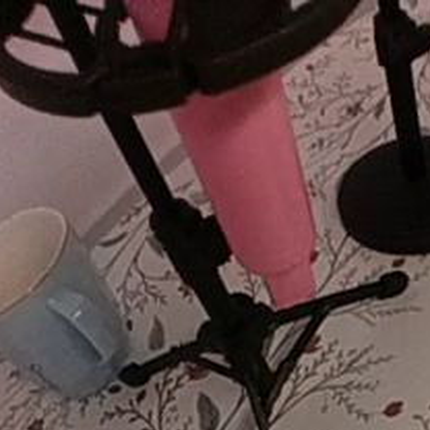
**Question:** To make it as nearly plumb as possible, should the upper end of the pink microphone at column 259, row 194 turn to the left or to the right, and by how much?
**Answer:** turn it 2° to the left

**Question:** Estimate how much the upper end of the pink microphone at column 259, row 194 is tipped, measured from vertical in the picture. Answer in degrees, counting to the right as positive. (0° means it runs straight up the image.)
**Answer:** -19

